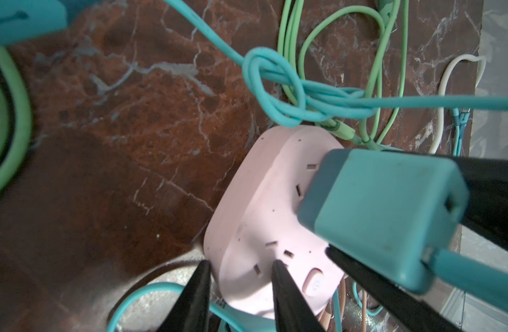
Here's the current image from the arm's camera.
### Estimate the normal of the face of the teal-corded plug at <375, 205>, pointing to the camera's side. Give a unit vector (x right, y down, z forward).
(-0.71, -0.48, -0.51)

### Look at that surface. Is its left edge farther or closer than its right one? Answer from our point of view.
farther

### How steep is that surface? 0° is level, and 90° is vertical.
89°

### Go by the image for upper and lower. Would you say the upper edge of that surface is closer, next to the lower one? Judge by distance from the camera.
no

